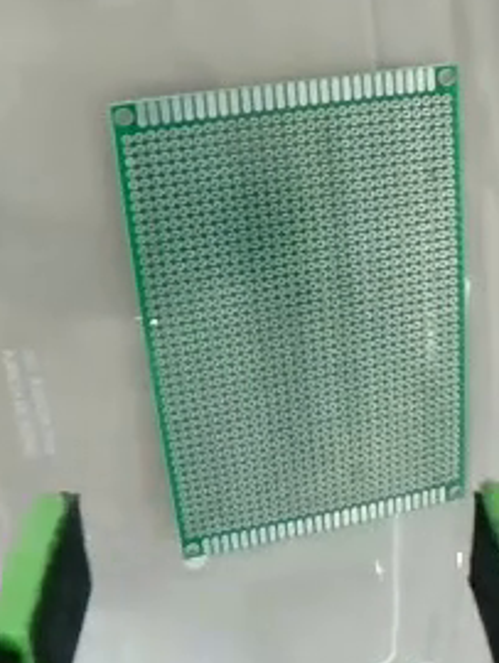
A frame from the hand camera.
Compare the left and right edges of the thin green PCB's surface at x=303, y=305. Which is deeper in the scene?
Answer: Right.
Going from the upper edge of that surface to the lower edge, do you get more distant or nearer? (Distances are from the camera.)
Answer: More distant.
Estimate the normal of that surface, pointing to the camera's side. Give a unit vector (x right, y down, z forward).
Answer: [0.19, 0.42, -0.89]
